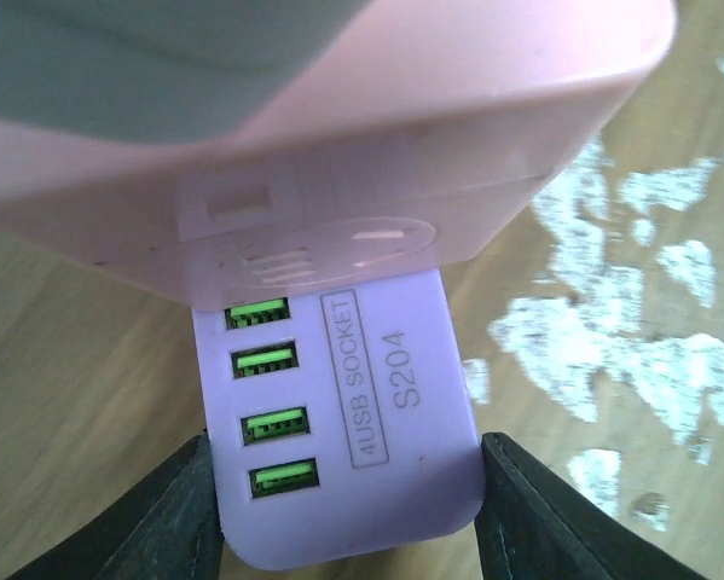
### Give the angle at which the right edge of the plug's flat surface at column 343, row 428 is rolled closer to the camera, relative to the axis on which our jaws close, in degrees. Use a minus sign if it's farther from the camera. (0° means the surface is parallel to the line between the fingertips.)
1

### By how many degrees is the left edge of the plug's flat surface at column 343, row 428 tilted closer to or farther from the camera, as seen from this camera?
2 degrees farther.

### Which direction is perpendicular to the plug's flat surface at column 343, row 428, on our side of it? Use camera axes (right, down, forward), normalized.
(0.00, -0.16, -0.99)

